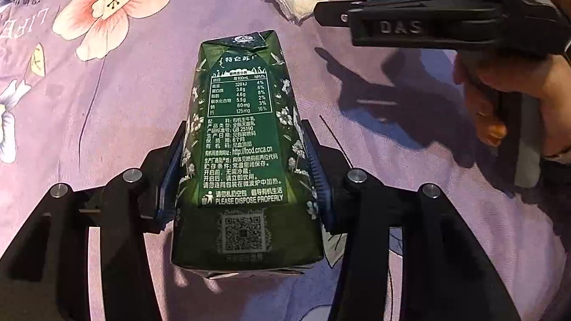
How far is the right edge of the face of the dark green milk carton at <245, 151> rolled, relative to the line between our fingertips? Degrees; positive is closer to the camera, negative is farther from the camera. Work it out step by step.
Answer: Normal (right, down, forward): (0.02, -0.47, -0.88)
Line between the fingertips: (0.99, -0.03, 0.16)
Result: 6
